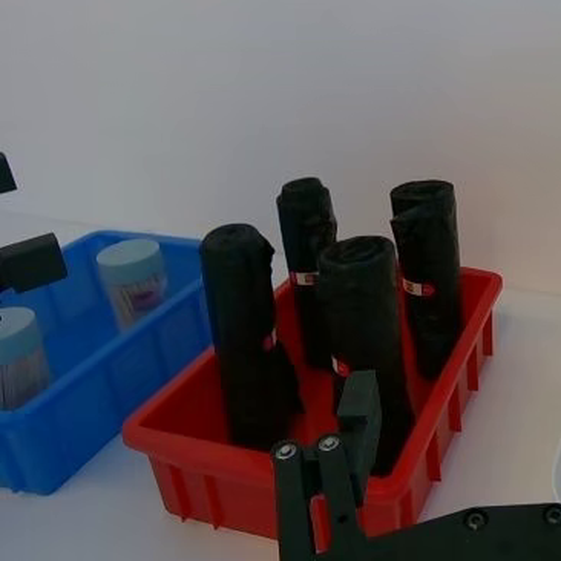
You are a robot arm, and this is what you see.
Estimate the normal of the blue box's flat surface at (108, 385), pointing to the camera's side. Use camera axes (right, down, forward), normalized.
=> [0.85, 0.20, -0.48]
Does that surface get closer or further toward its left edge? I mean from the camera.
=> closer
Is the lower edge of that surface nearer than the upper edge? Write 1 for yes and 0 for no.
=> 0
